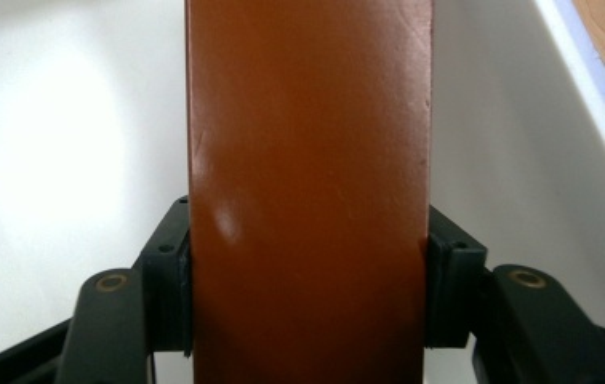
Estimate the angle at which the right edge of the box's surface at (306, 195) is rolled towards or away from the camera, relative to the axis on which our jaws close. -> 1° towards
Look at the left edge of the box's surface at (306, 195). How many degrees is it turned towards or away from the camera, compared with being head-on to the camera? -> 6° towards
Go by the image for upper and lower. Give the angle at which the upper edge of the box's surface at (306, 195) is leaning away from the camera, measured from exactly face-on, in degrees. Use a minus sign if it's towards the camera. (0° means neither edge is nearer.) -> -6
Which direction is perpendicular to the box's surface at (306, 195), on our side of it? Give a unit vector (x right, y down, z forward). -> (0.10, 0.09, -0.99)
